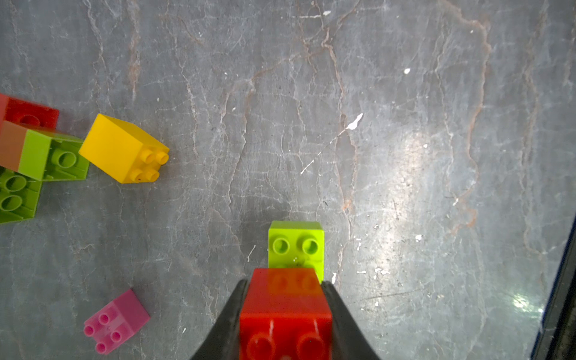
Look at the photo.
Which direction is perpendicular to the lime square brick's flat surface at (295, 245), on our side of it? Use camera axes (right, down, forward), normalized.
x=-0.04, y=-0.01, z=-1.00

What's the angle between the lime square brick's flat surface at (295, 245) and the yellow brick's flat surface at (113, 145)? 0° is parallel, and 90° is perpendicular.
3°

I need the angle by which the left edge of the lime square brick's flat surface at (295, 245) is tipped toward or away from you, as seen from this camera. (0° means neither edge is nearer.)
0°

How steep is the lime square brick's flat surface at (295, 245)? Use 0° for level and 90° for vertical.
4°

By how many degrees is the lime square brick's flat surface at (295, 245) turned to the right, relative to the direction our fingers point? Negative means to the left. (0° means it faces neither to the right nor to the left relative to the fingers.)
-3

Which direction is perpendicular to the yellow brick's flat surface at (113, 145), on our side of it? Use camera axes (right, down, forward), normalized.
x=-0.04, y=0.05, z=-1.00

